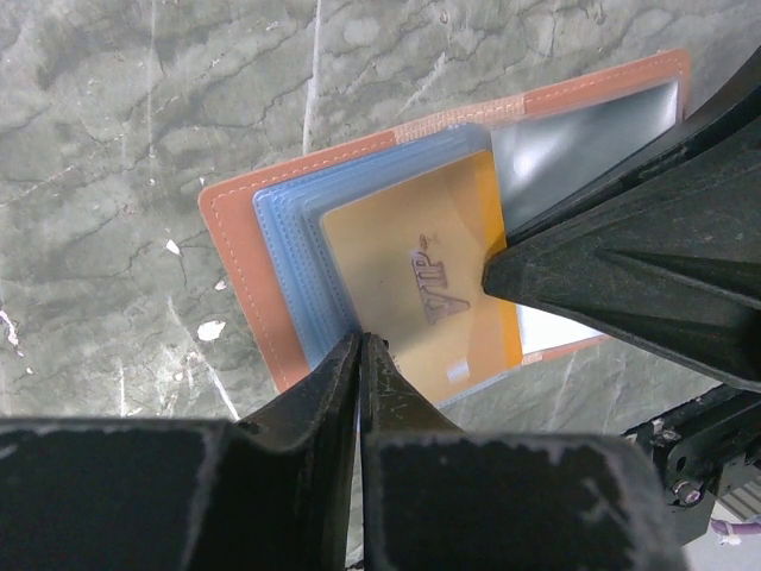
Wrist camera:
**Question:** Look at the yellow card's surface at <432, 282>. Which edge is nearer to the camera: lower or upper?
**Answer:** upper

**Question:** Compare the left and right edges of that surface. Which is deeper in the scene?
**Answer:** right

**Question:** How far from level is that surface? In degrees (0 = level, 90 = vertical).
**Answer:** 2 degrees

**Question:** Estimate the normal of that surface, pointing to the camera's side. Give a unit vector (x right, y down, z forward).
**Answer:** (0.30, 0.35, -0.89)

